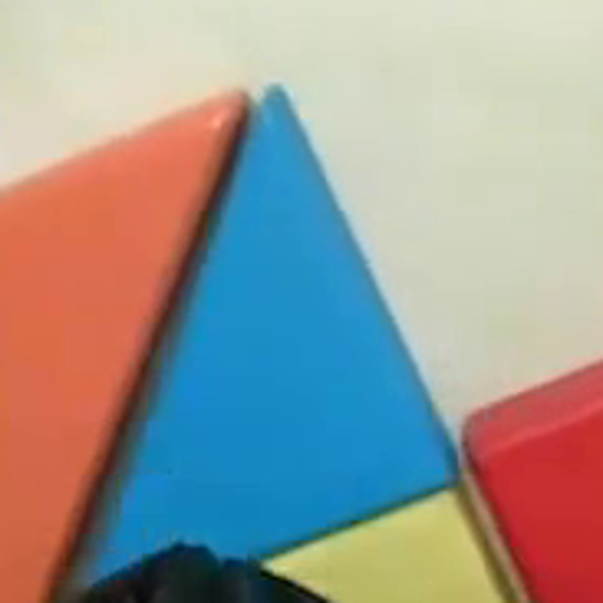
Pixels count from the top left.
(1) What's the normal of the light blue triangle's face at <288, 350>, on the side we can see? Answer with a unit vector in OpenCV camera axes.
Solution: x=-0.08, y=0.21, z=-0.97
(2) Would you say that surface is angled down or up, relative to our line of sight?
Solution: Down.
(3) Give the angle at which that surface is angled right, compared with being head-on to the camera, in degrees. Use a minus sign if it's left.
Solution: -5
